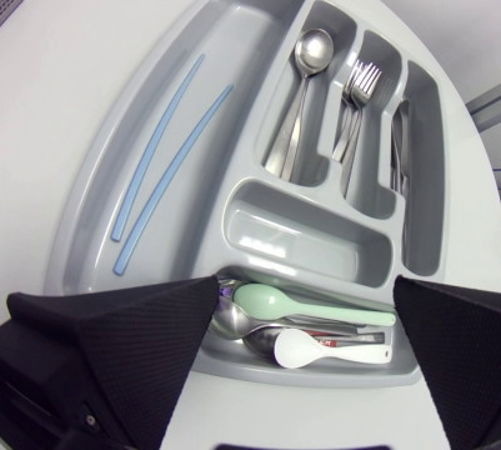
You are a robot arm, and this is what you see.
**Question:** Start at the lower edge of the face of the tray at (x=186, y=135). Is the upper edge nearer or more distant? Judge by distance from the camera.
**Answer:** more distant

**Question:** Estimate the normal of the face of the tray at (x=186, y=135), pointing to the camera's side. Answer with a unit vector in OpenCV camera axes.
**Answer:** [0.26, -0.25, -0.93]

